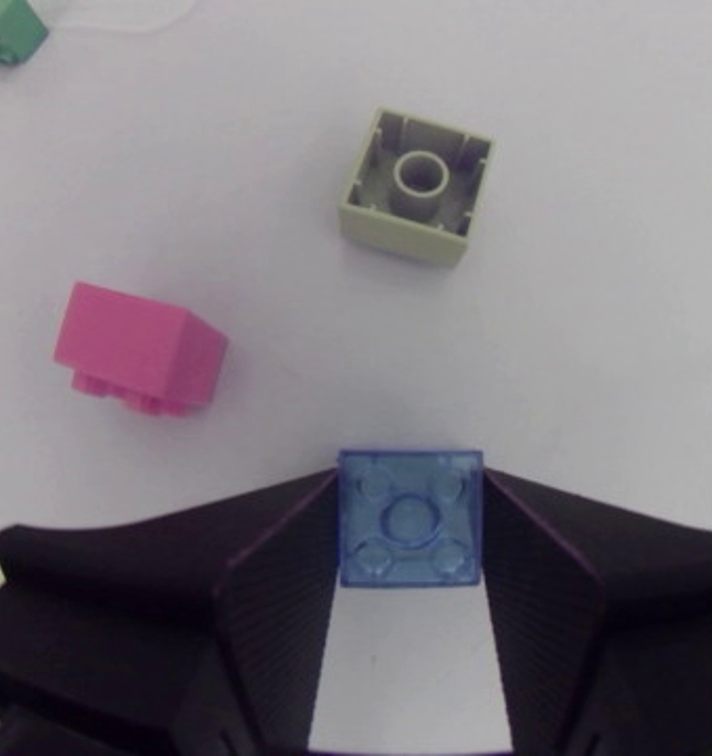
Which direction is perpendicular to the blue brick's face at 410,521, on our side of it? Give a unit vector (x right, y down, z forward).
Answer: [-0.13, -0.13, -0.98]
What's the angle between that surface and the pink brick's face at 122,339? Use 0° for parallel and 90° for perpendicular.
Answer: 8°.
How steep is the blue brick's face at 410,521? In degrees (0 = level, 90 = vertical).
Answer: 7°.
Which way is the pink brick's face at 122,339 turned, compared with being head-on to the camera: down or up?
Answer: Up.
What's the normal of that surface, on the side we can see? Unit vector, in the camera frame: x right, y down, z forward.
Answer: [0.00, -0.10, -1.00]
